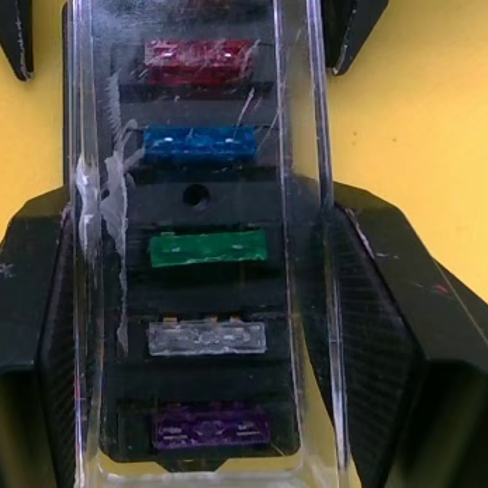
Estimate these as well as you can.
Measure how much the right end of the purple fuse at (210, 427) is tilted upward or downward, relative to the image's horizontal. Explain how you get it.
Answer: Ends: right (268, 421); left (152, 432)
Result: 5° up.
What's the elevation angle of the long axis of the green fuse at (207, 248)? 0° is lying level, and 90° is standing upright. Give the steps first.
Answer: Ends: right (266, 243); left (149, 253)
Axis, left to right (right, down, forward): (0.98, -0.10, 0.17)
Up: (0.22, 0.04, -0.98)
Result: 3°.
